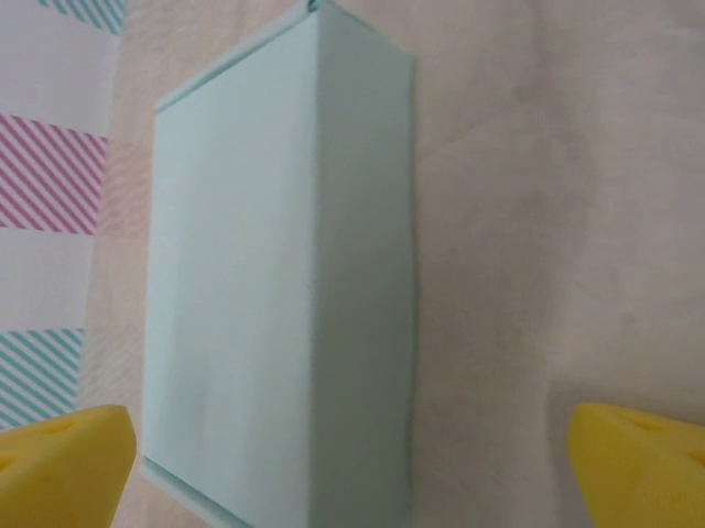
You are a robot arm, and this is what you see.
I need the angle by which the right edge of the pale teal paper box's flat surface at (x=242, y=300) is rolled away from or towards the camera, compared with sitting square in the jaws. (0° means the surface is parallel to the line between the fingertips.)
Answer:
towards by 42°
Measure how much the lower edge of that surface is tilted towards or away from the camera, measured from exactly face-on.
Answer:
0°
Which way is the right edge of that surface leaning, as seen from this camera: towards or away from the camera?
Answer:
towards
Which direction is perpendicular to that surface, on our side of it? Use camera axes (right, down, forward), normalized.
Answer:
(-0.66, -0.05, -0.75)
